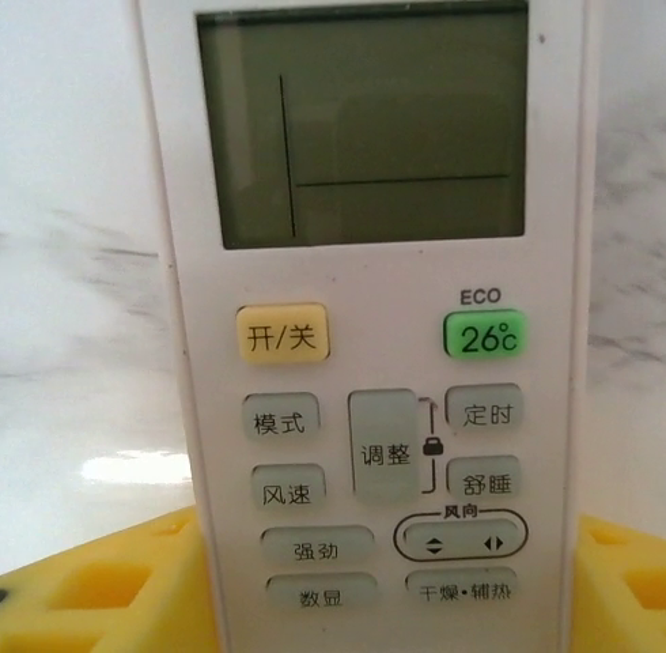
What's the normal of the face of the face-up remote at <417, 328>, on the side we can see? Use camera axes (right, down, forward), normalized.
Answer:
[-0.11, 0.24, -0.96]
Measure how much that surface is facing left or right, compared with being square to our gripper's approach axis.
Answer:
0°
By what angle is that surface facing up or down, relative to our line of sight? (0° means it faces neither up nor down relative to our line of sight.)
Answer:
14° down
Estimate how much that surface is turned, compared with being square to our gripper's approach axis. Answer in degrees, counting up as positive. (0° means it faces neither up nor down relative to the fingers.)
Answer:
10
